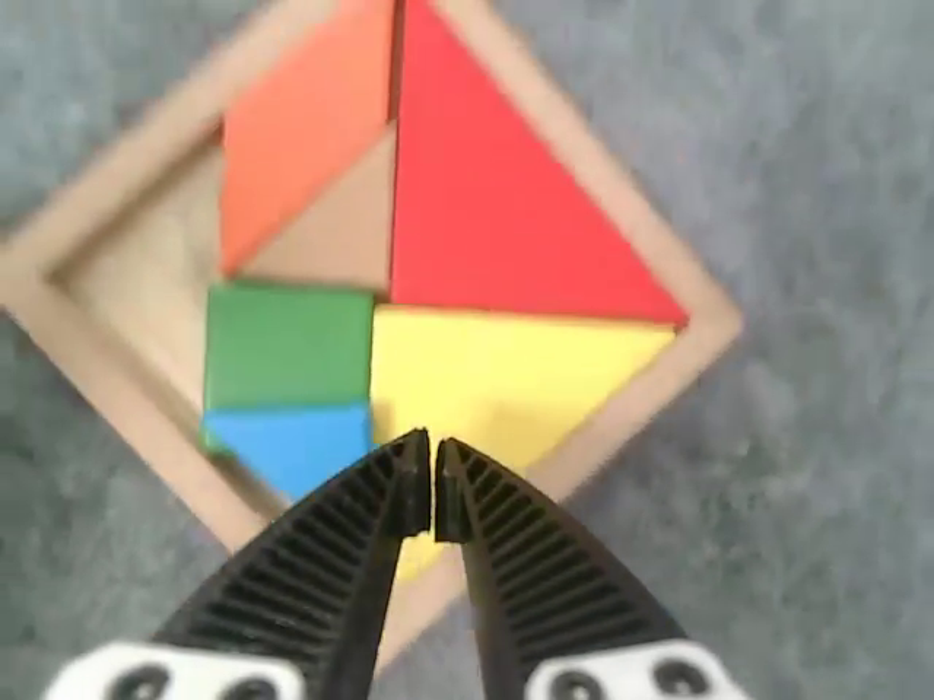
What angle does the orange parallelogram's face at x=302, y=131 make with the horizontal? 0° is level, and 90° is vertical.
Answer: 3 degrees
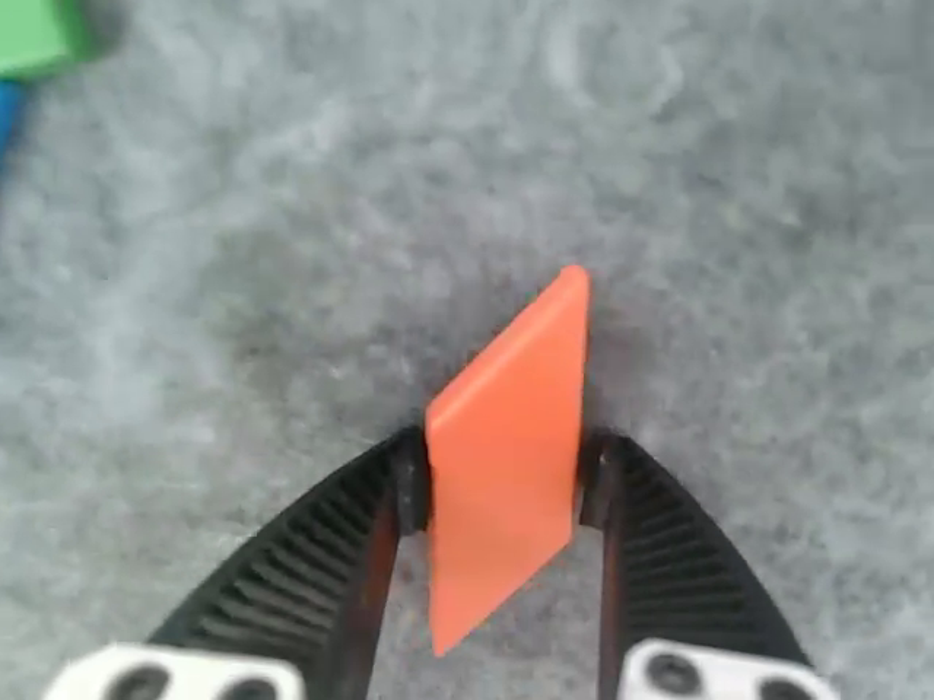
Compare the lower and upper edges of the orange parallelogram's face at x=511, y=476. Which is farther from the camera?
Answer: lower
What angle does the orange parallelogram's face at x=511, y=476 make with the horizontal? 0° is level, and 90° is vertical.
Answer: 5 degrees
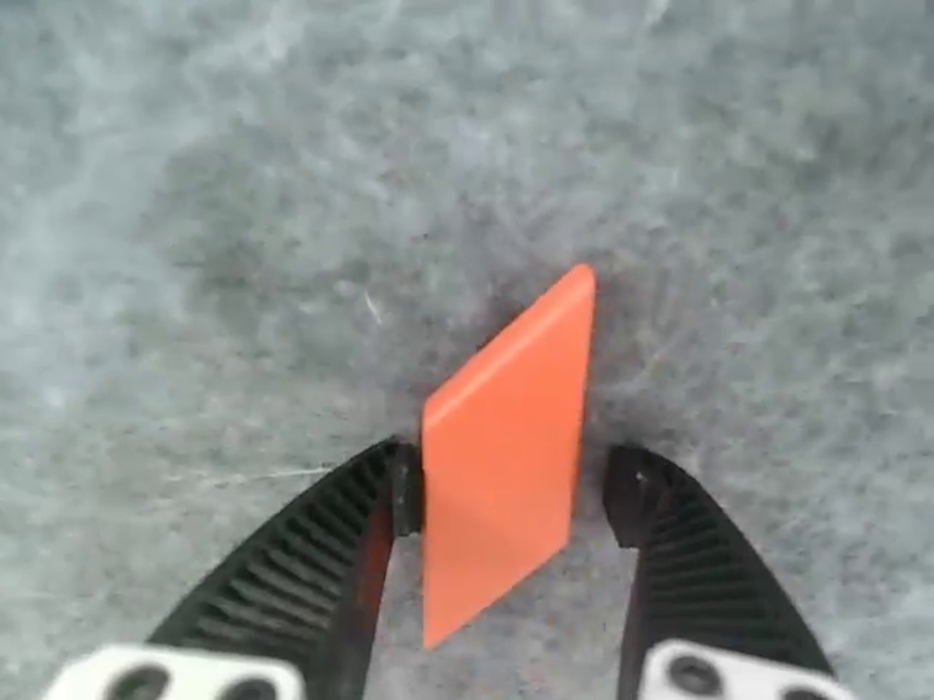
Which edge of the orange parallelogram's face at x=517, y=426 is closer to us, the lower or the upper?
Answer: upper
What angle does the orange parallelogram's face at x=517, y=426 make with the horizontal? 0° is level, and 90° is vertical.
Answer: 2 degrees
